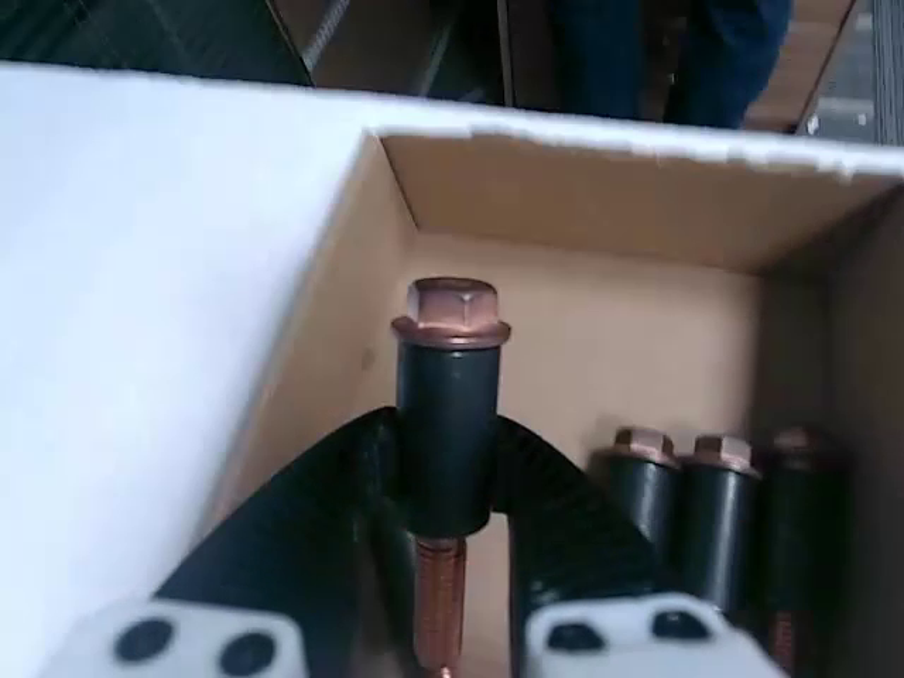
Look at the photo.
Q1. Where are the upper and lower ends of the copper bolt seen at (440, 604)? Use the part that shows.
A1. (441, 539) and (438, 676)

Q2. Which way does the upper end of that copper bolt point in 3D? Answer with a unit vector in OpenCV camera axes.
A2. x=0.03, y=-0.94, z=-0.34

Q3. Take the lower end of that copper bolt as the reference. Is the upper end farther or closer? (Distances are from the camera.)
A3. closer

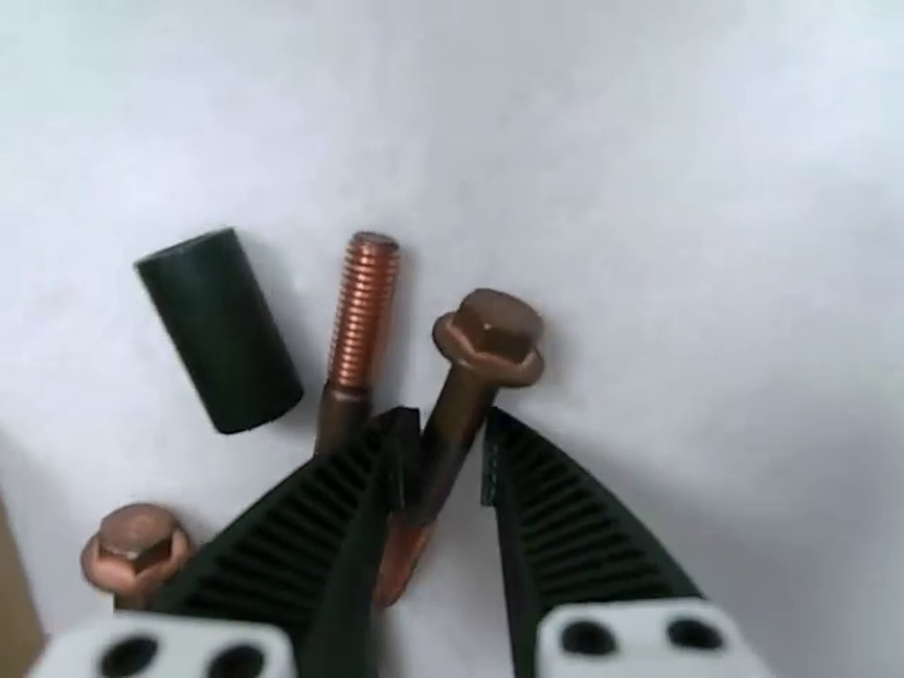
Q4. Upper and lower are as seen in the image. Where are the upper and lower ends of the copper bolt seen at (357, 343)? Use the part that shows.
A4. (377, 233) and (336, 456)

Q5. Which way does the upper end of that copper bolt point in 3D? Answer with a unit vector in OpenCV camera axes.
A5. x=0.22, y=-0.92, z=-0.32

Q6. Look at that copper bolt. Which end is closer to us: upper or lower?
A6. upper

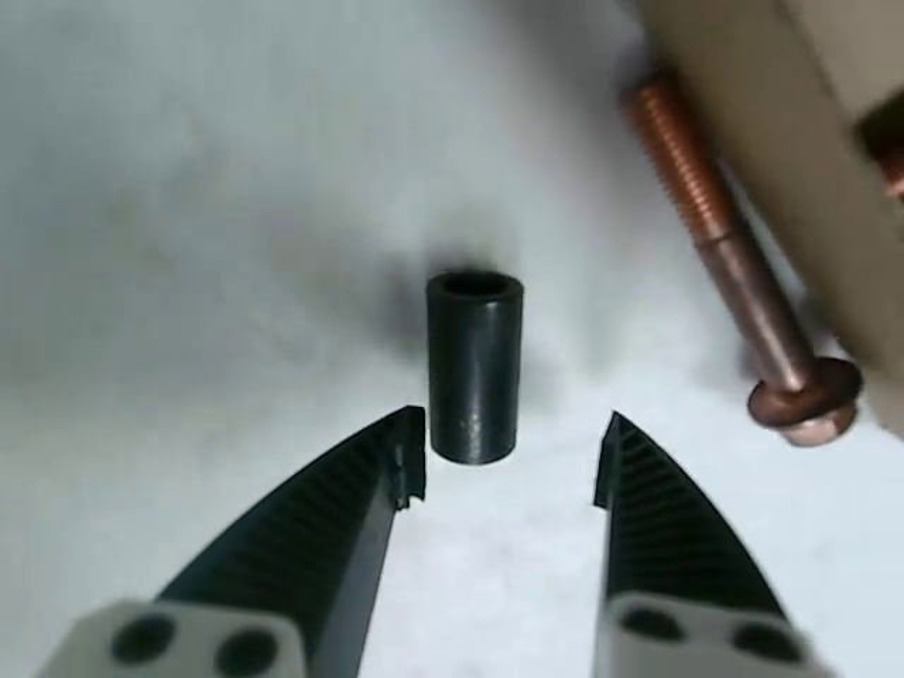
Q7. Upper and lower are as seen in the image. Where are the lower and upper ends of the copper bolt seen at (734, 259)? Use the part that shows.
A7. (828, 441) and (644, 84)

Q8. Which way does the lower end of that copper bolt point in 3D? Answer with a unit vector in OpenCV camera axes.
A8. x=0.54, y=0.80, z=0.24

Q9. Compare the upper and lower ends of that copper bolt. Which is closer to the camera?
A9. upper

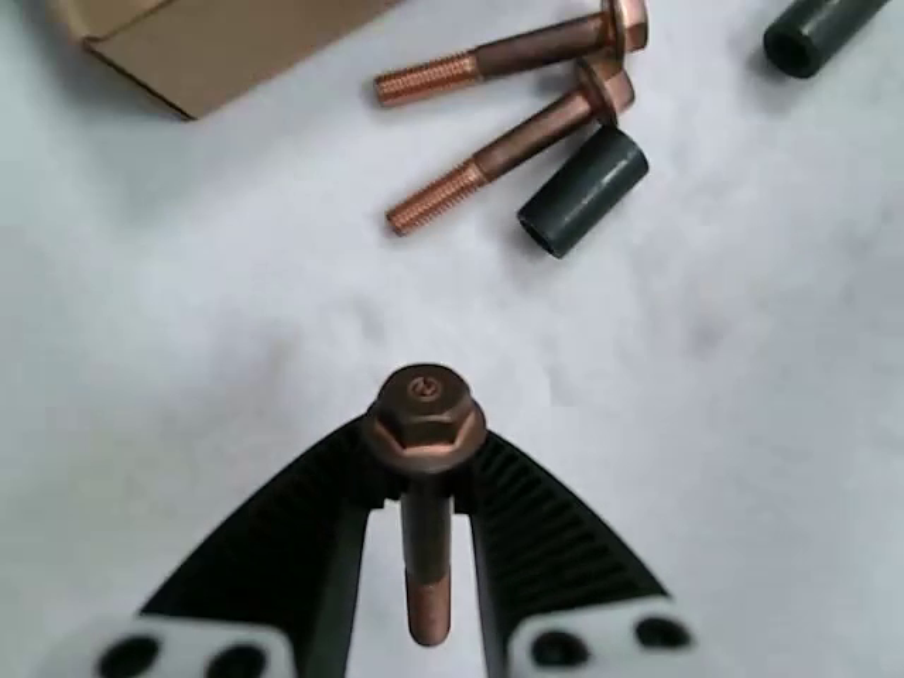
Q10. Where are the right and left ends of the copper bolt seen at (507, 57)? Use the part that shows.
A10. (647, 19) and (376, 93)

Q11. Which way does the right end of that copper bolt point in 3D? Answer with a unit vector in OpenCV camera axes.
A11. x=0.96, y=-0.18, z=-0.19

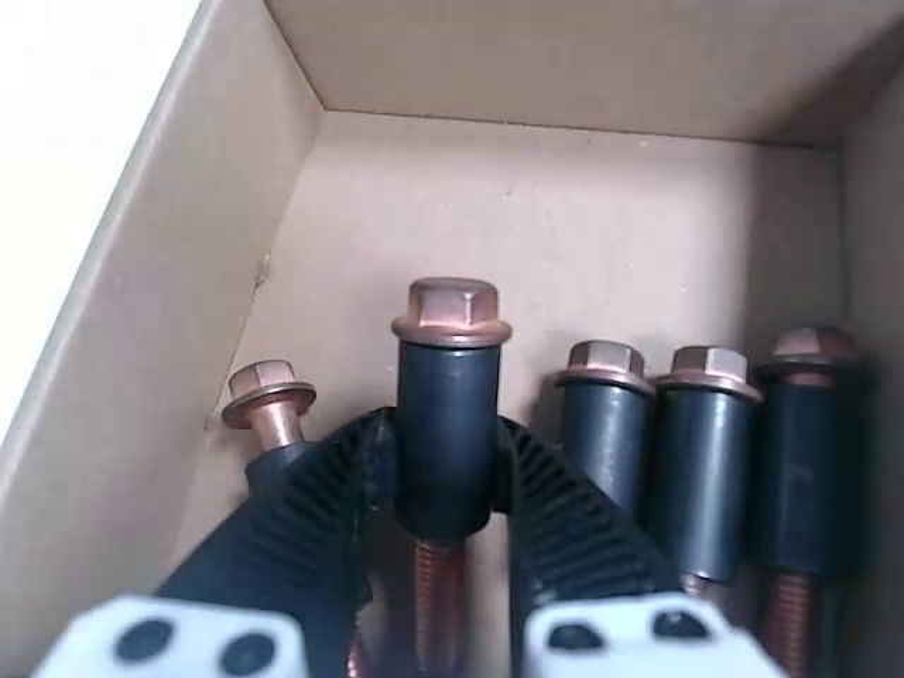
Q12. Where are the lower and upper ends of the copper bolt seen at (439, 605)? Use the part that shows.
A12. (440, 675) and (439, 539)

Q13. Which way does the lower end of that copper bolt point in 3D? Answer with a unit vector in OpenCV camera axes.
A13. x=0.01, y=0.99, z=-0.17

